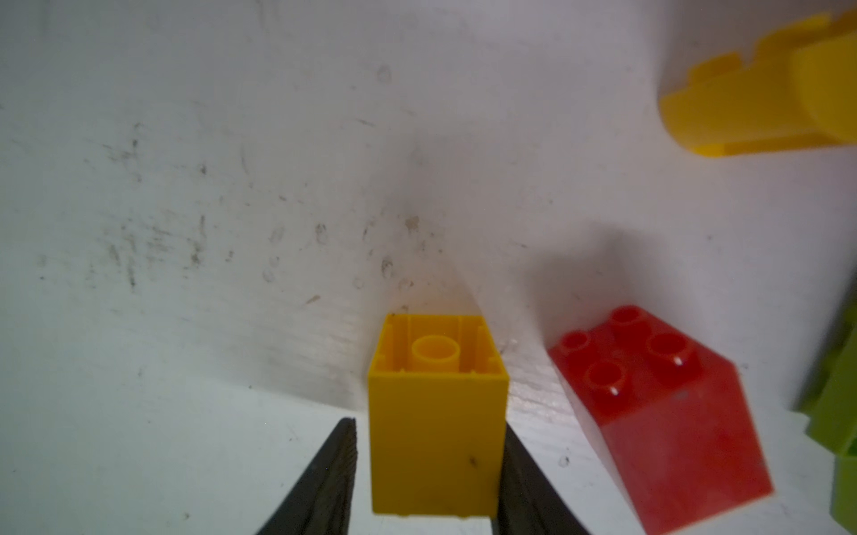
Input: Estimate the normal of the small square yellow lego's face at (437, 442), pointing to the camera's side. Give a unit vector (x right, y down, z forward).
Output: x=0.01, y=0.23, z=-0.97
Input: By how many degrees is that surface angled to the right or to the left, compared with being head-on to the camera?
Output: 3° to the right
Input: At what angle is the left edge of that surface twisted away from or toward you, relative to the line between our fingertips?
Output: 1° away from me
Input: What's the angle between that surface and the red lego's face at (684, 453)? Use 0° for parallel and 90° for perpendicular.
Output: 1°
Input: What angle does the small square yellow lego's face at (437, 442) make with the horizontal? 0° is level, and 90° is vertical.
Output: 2°
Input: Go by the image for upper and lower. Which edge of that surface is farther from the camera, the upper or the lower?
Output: the lower edge
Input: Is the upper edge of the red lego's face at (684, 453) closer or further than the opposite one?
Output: closer
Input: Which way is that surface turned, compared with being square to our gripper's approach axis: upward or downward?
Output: upward
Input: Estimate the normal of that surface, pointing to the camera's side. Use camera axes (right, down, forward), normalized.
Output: x=0.00, y=0.22, z=-0.97
